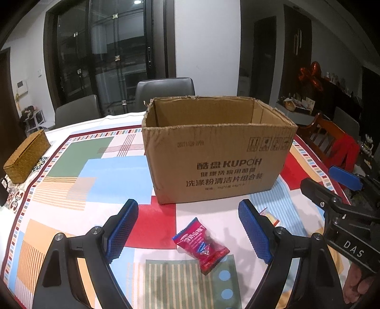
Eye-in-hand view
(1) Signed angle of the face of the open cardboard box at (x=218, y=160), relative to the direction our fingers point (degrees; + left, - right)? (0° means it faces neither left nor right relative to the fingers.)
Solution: -6
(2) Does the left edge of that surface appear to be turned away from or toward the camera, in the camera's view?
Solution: Toward the camera
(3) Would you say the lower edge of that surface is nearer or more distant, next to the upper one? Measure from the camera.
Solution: More distant
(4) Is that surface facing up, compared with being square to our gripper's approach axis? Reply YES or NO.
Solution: NO
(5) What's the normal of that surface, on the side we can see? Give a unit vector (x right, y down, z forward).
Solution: [0.11, 0.60, -0.79]
